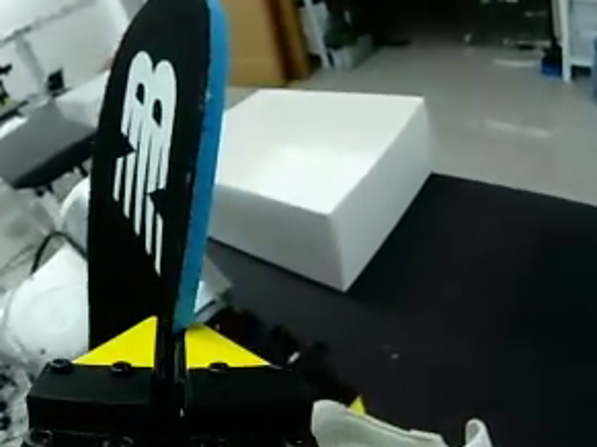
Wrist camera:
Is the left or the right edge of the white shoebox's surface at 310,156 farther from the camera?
left
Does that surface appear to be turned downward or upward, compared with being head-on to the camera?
up
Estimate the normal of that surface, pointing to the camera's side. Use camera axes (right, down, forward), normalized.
(-0.22, -0.77, -0.60)
